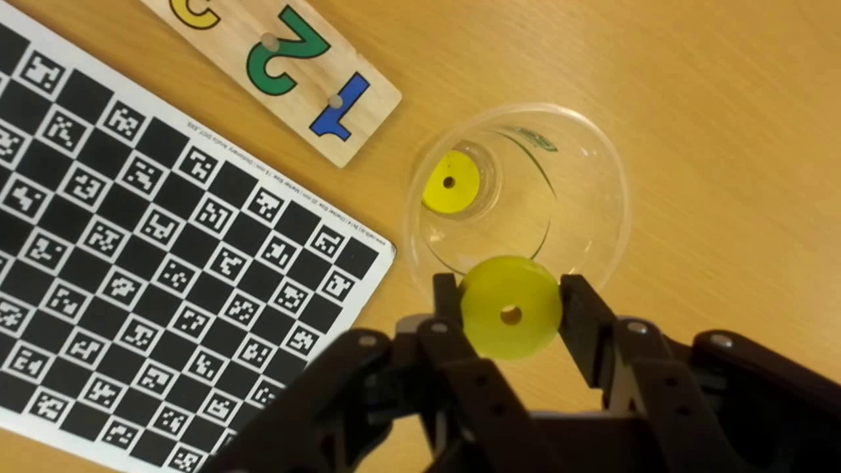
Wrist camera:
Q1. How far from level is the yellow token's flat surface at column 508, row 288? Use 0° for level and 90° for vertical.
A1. 14°

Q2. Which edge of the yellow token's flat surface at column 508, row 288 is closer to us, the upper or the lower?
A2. upper

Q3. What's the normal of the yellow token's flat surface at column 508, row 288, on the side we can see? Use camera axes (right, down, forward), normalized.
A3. [-0.02, 0.14, -0.99]

